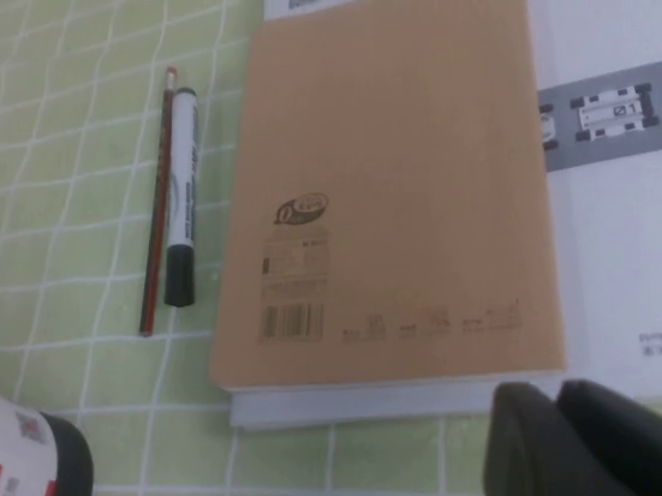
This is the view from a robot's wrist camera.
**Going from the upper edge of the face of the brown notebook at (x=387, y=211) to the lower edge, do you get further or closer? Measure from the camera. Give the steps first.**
Normal (right, down, forward): [-0.31, -0.50, -0.81]
Result: Closer.

